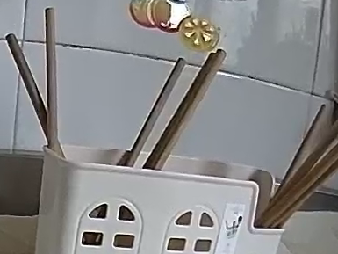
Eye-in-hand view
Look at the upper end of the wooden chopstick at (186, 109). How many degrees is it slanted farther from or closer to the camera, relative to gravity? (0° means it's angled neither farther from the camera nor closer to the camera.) Farther by 16°
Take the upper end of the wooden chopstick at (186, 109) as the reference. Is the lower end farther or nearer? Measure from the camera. Nearer
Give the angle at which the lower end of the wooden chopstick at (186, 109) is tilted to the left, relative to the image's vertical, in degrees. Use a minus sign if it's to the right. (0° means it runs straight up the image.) 30
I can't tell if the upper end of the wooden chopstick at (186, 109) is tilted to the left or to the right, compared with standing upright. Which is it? Right
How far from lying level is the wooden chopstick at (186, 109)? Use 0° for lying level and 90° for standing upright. 65°
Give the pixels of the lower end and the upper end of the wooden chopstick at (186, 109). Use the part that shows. (150, 170) and (220, 48)
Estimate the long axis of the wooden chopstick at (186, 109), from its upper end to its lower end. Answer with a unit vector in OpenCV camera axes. [-0.50, 0.85, -0.16]
